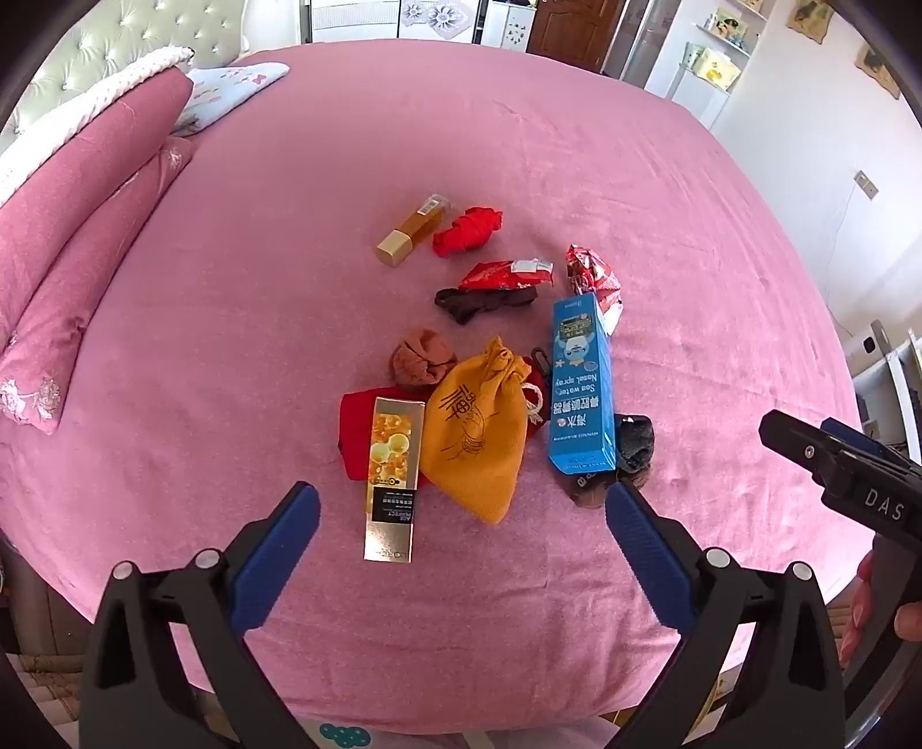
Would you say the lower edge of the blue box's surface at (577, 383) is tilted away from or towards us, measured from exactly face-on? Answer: towards us
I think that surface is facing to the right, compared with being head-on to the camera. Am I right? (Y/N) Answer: N
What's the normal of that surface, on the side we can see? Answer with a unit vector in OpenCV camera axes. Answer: x=-0.55, y=-0.55, z=-0.63
